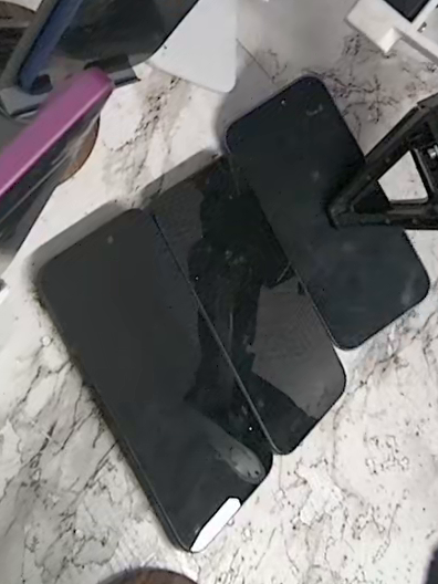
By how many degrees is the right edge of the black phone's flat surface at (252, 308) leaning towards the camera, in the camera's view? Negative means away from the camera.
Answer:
-40
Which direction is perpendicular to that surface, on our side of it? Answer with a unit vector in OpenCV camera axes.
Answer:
(0.60, -0.18, -0.78)
